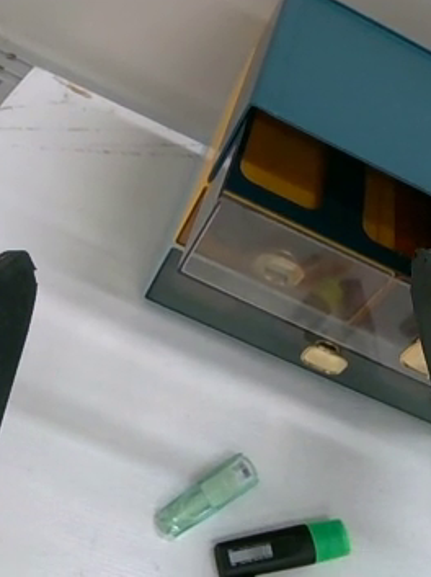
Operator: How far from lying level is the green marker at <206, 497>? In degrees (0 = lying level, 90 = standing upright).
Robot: 4°
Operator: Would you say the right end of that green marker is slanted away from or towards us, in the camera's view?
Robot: away from us
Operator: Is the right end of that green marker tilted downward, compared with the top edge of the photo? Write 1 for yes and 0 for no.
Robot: 0
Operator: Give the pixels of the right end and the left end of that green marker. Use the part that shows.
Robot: <252, 465> and <158, 531>
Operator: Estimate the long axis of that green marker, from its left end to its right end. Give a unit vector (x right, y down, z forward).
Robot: x=0.77, y=-0.34, z=0.54
